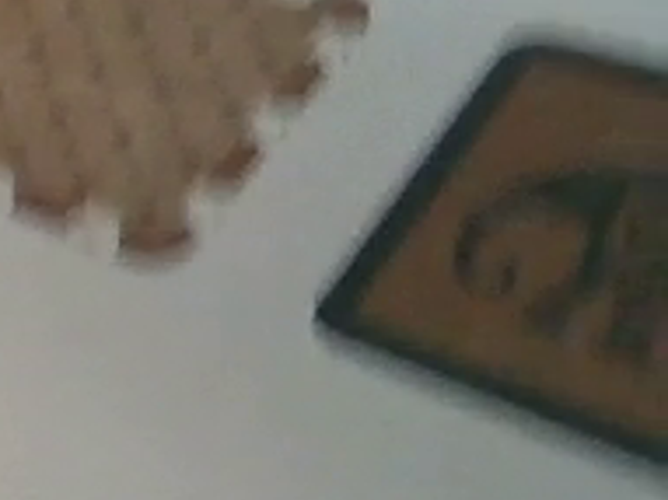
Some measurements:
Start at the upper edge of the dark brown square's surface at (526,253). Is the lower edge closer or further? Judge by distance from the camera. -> Closer
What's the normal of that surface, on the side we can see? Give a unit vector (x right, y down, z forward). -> [0.02, -0.63, -0.78]
